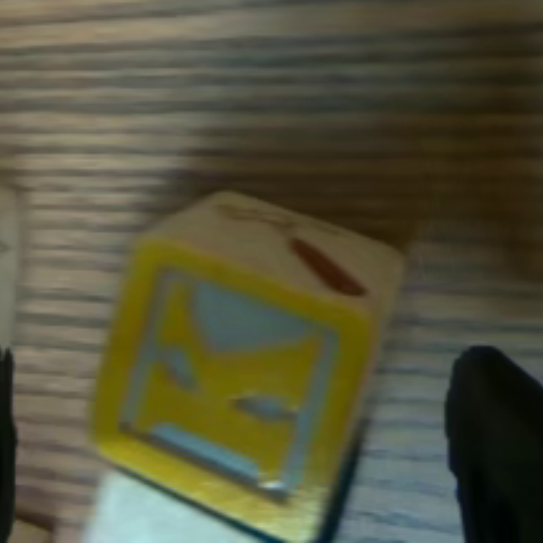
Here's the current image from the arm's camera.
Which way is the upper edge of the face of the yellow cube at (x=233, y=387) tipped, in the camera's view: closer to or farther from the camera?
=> closer
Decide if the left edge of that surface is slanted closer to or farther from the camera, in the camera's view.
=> farther
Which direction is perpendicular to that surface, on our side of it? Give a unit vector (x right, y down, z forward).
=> [-0.21, 0.14, -0.97]
